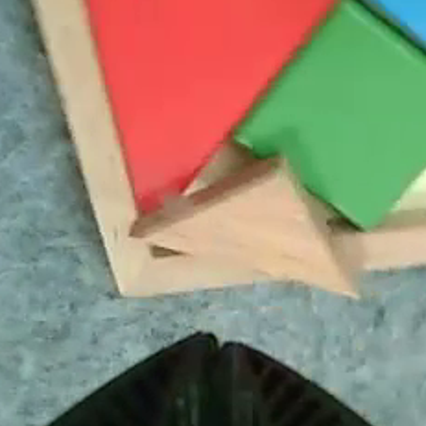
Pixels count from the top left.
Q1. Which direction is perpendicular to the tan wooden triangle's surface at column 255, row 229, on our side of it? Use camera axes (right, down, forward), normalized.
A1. [-0.11, 0.70, -0.71]

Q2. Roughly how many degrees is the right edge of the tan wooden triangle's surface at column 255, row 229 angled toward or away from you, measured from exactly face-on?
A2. toward by 6°

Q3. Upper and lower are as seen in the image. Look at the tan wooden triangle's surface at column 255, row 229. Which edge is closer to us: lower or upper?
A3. upper

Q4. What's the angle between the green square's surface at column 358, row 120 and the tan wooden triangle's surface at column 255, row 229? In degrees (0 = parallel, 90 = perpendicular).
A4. 17°

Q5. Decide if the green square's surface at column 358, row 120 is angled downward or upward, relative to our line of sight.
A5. down

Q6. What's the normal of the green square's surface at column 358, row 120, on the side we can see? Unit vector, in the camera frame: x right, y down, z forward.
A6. [-0.12, 0.46, -0.88]

